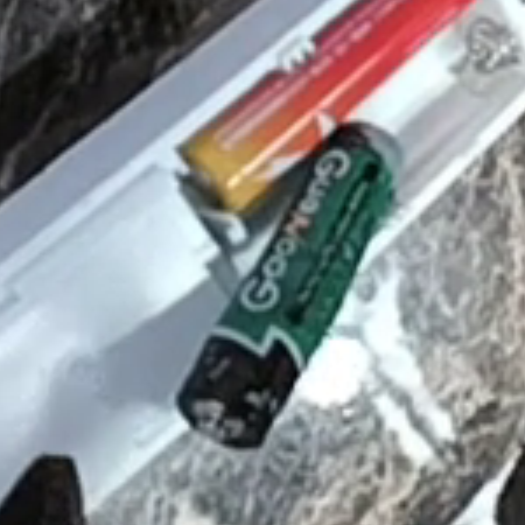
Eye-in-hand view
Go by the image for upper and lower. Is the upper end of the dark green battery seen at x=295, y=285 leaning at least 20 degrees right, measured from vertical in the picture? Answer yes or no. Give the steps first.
Ends: upper x=379, y=131; lower x=208, y=437
Result: yes
